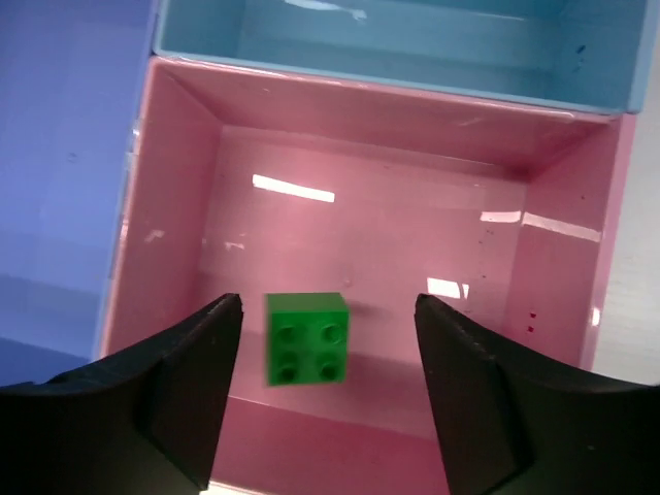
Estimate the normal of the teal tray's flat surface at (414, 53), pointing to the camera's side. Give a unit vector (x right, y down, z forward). x=-0.11, y=0.01, z=-0.99
